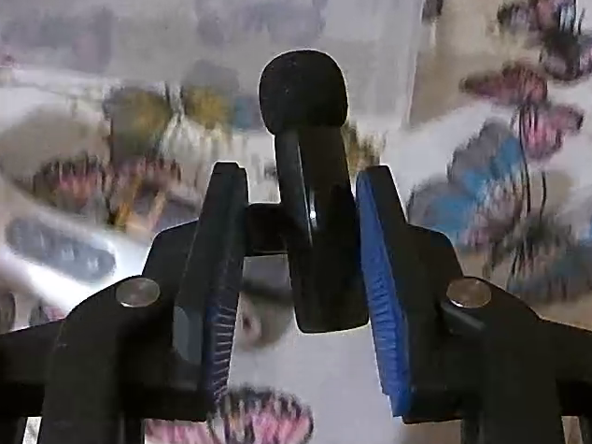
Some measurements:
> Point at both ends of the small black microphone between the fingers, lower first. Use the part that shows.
330,331 and 303,50
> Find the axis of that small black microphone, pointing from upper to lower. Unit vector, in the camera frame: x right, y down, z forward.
(0.08, 0.97, -0.21)
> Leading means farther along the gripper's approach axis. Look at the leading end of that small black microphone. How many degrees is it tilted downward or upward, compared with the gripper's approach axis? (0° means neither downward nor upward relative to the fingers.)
45 deg up
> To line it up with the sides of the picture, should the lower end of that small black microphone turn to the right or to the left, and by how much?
turn it 6 deg left
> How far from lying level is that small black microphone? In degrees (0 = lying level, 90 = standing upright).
23 deg
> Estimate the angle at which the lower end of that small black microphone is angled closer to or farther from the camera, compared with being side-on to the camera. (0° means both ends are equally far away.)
16 deg closer
